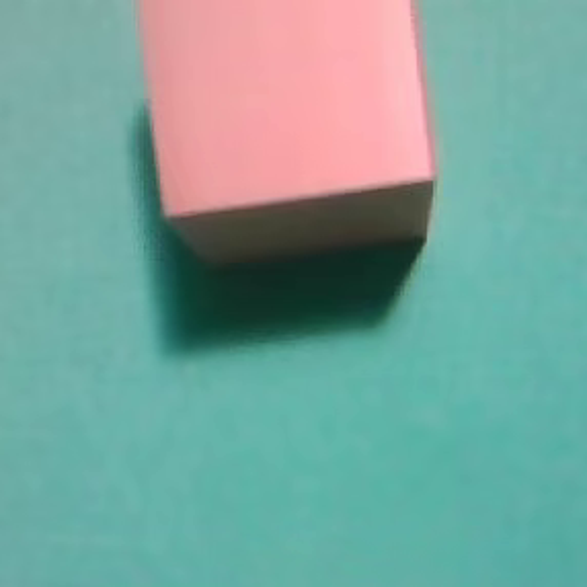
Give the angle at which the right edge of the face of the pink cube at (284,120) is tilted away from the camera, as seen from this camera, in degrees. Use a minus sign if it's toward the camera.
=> -6
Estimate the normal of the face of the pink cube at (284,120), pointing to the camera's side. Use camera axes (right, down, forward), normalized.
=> [-0.10, -0.07, -0.99]
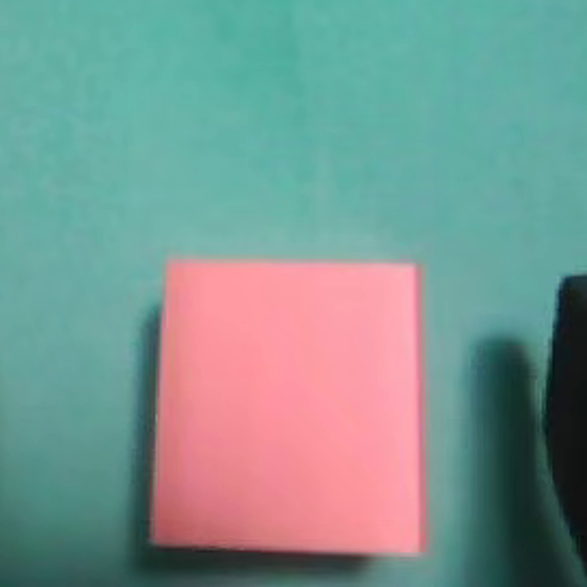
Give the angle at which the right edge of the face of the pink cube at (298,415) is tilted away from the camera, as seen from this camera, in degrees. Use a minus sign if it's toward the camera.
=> -1
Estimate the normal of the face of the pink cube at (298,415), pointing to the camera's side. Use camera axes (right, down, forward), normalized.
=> [-0.03, 0.02, -1.00]
